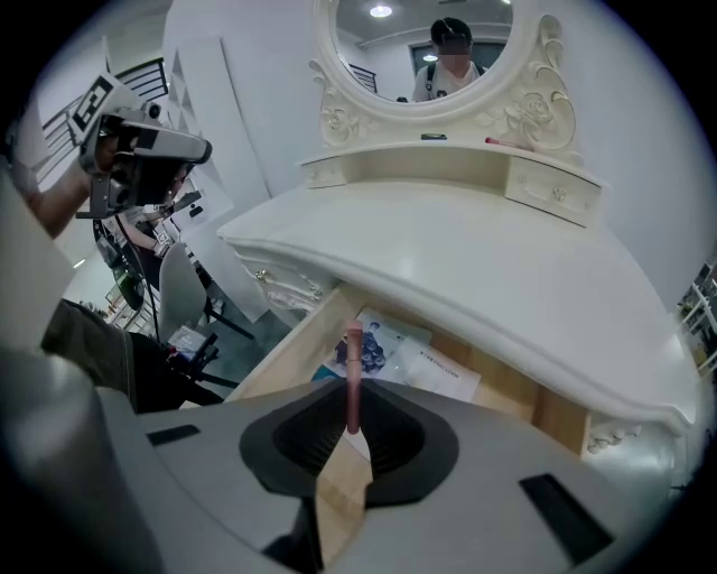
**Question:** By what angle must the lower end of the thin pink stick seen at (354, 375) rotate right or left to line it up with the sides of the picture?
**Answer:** turn it right by 1 deg

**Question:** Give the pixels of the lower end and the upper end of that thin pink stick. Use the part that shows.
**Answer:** (352, 434) and (355, 321)

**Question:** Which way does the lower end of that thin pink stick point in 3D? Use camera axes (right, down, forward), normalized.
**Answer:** (-0.02, 0.93, -0.38)

